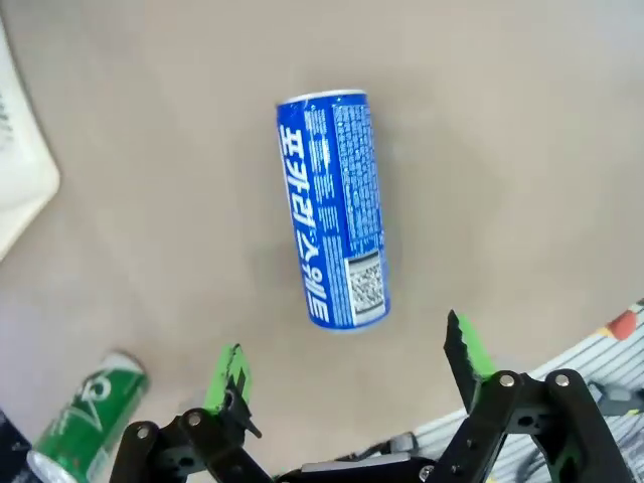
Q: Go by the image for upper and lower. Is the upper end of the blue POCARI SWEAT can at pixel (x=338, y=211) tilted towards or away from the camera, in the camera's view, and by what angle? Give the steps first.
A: Ends: upper (x=326, y=91); lower (x=347, y=330)
Axis, lower to upper (right, down, forward): (-0.10, -0.96, -0.27)
Result: 12° towards
